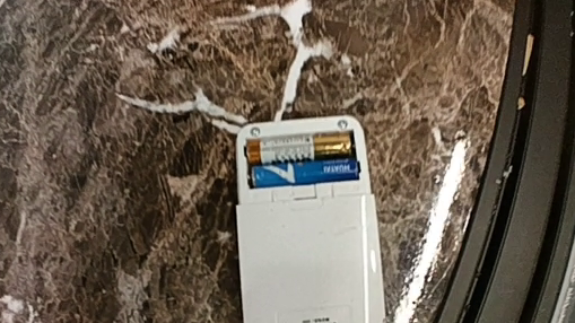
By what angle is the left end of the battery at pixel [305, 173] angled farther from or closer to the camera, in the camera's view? 0 degrees
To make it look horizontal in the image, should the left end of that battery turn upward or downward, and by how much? turn it 5 degrees up
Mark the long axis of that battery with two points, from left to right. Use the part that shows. [251, 177] and [359, 169]
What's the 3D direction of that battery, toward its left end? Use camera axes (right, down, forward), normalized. x=-0.99, y=0.09, z=0.05
